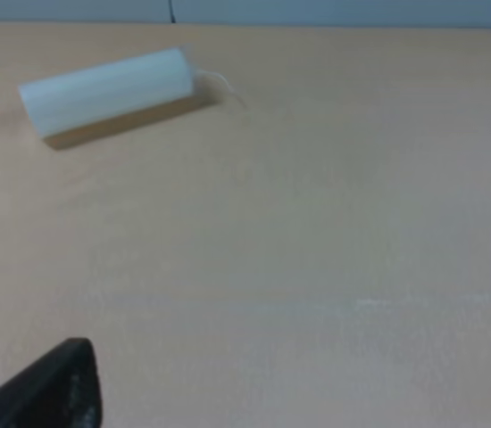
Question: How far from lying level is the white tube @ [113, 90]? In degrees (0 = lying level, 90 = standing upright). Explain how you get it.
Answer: Ends: right [192, 68]; left [28, 114]
Axis, left to right (right, down, forward): x=0.90, y=-0.36, z=0.25
Up: x=0.00, y=-0.65, z=-0.76
Result: 2 degrees

